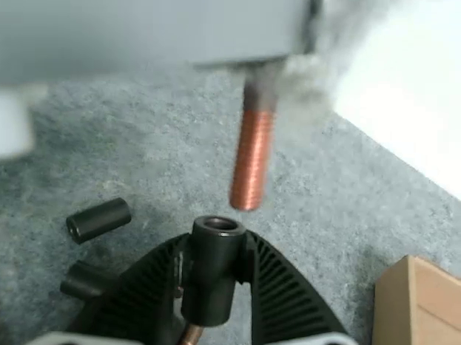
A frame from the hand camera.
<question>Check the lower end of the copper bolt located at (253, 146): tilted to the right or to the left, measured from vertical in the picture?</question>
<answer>left</answer>
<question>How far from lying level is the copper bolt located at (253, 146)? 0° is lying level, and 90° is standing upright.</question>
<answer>59 degrees</answer>
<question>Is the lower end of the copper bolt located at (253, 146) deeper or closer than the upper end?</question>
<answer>deeper</answer>
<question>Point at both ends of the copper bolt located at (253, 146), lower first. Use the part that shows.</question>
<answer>(244, 210) and (263, 79)</answer>
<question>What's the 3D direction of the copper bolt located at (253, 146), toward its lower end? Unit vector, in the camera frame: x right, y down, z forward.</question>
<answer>x=-0.12, y=0.95, z=0.30</answer>
